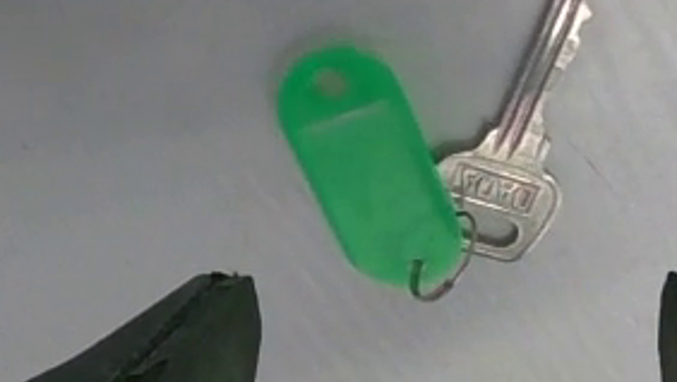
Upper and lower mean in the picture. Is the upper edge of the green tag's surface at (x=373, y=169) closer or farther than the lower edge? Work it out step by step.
Normal (right, down, forward): [-0.06, 0.47, -0.88]
Result: Closer.

